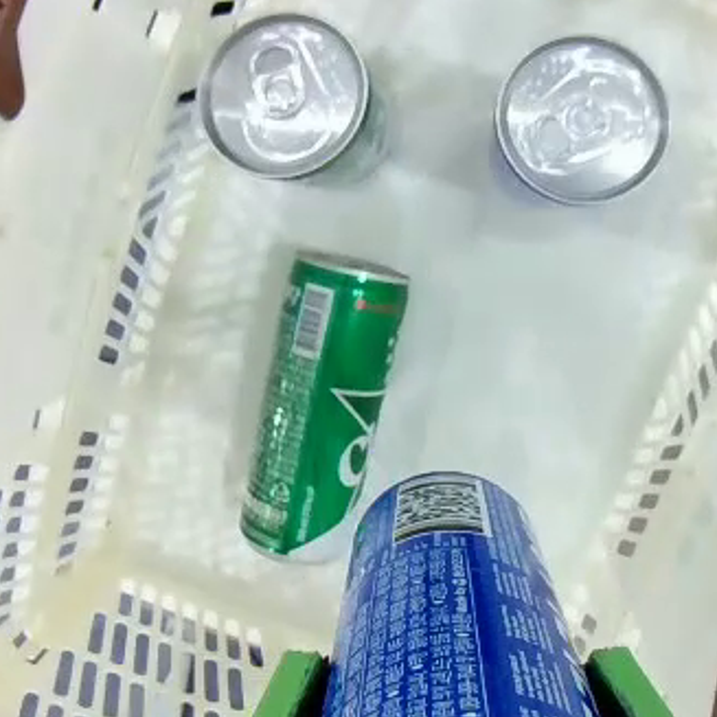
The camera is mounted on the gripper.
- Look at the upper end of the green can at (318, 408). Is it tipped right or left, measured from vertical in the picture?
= Right
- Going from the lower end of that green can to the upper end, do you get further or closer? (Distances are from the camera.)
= Closer
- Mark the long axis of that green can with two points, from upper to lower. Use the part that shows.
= (356, 259) and (284, 558)
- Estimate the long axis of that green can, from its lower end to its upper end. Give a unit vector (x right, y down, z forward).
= [0.24, -0.95, -0.19]
